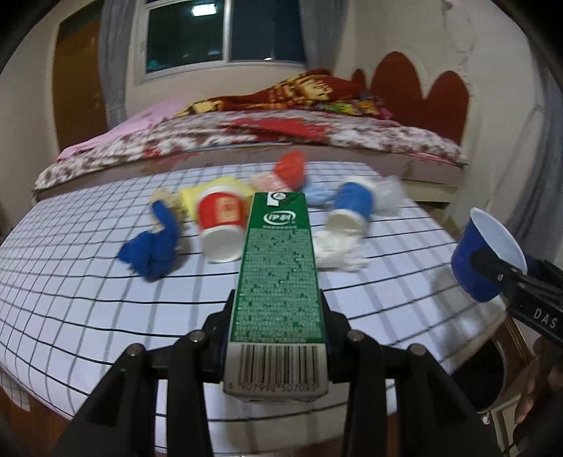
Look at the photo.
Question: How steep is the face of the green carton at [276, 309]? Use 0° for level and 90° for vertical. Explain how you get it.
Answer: Normal (right, down, forward): x=0.02, y=-0.76, z=-0.65
Up: x=0.02, y=-0.81, z=-0.58
Result: 5 degrees

